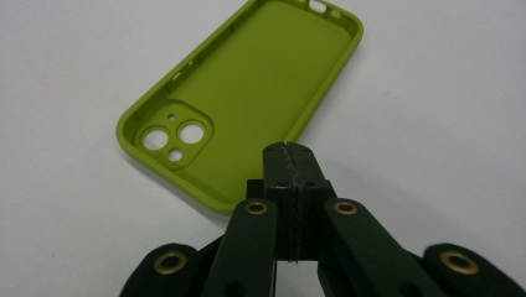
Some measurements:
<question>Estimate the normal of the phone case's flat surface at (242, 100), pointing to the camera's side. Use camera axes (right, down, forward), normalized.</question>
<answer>(0.07, -0.46, -0.89)</answer>
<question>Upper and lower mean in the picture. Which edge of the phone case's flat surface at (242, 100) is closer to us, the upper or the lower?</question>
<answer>Lower</answer>
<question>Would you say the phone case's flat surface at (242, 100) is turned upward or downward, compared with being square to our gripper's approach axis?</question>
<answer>Up</answer>
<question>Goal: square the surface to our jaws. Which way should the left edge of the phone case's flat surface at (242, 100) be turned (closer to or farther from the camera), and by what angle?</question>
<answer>Turn it farther from the camera by 3°</answer>
